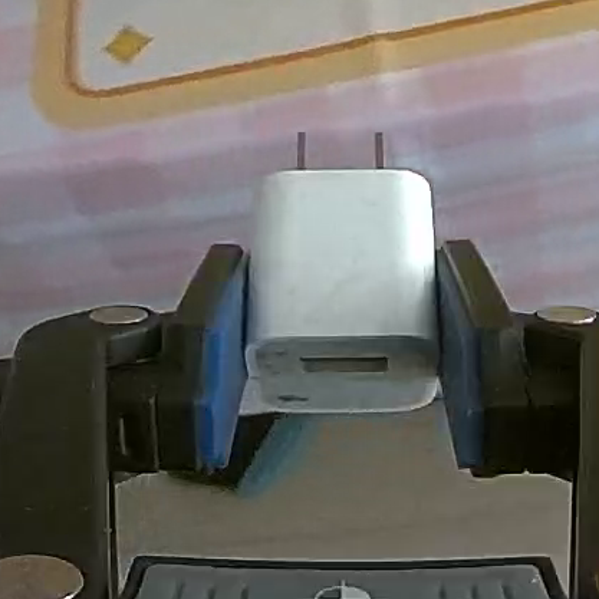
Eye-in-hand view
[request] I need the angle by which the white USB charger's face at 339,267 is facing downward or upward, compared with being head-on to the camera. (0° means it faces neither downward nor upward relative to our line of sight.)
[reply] 33° up.
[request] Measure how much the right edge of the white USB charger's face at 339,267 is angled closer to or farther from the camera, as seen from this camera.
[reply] 6° closer.
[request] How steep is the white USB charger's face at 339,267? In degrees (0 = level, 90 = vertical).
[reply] 5°.
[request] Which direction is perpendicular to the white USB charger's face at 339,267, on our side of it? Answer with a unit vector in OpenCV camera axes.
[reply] (-0.12, -0.52, -0.85)
